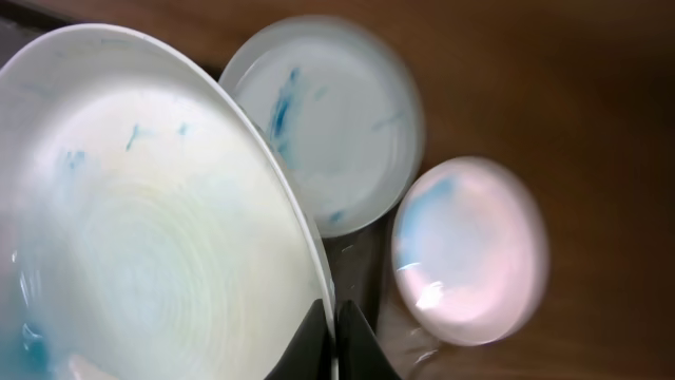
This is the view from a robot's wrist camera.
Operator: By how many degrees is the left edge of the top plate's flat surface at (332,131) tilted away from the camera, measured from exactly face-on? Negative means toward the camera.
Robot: -18
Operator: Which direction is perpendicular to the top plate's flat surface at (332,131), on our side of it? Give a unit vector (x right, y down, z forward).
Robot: (0.31, -0.03, -0.95)
